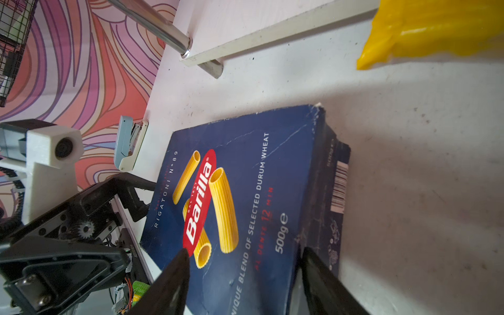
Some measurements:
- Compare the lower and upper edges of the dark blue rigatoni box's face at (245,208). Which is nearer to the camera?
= lower
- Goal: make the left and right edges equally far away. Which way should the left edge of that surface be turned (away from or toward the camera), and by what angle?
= turn it toward the camera by 43°
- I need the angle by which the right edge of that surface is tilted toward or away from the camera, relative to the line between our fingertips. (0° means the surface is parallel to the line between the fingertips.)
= toward by 44°
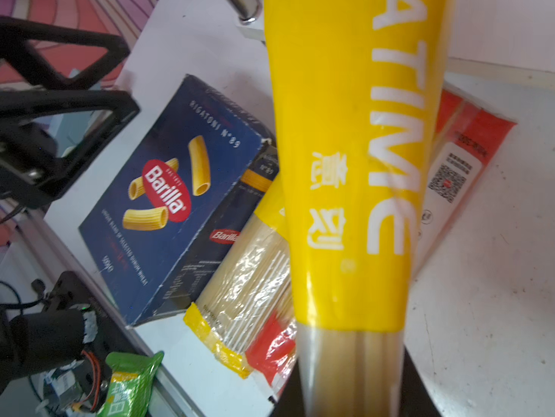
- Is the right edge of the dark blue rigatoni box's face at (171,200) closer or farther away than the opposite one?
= closer
